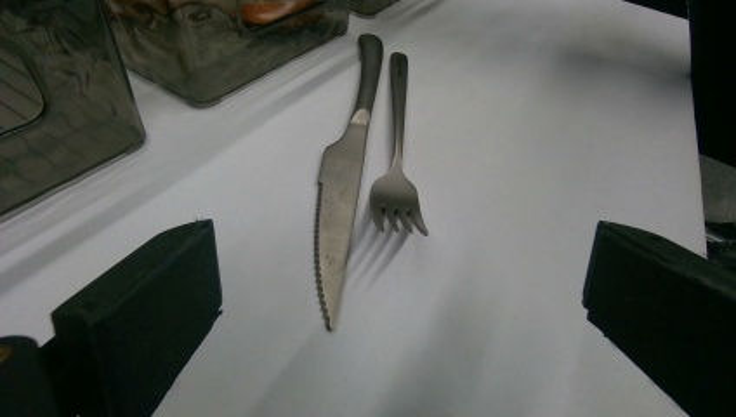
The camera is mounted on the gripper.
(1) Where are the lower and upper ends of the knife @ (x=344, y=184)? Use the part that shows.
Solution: (x=313, y=328) and (x=377, y=36)
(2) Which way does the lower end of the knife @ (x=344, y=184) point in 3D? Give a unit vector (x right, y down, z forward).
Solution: x=-0.11, y=0.75, z=-0.65
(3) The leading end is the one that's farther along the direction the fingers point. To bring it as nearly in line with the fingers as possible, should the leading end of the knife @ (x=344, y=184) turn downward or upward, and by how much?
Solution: Turn it 31 deg down.
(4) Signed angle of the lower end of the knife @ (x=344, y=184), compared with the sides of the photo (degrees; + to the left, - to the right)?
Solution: 12
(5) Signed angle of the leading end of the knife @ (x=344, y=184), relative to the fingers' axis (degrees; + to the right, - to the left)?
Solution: 8
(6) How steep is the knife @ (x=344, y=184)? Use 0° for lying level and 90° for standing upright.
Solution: 1 deg.
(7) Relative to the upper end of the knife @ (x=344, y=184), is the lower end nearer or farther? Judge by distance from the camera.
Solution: Nearer.
